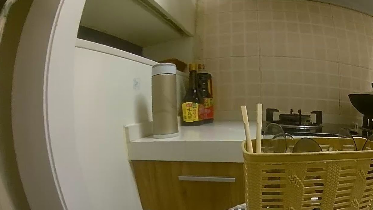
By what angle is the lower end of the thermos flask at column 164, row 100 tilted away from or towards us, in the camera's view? 5° towards
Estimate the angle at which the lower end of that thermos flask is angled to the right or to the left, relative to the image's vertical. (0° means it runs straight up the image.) 1° right
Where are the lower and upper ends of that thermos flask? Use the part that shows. column 165, row 137 and column 165, row 62
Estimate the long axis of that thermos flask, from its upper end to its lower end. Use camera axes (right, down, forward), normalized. x=0.03, y=1.00, z=-0.04
